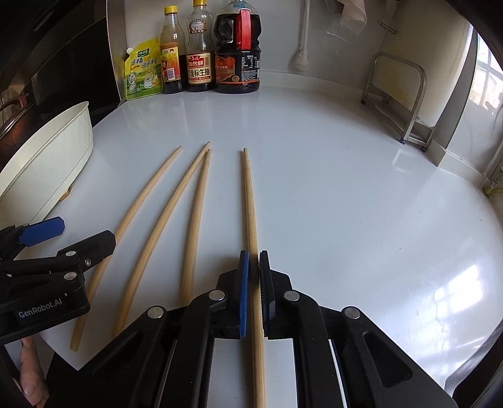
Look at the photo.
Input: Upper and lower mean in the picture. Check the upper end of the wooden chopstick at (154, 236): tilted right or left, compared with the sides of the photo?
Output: right
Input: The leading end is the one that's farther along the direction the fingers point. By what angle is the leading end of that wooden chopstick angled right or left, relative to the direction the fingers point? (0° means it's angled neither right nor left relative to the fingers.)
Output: right by 14°
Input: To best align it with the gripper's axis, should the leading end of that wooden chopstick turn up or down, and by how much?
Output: turn it down by 37°
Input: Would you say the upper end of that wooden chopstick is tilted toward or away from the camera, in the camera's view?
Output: away from the camera
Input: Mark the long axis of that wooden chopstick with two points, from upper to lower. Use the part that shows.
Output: (210, 142) and (115, 336)
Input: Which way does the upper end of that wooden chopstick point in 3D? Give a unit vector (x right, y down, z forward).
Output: [0.20, -0.74, 0.64]
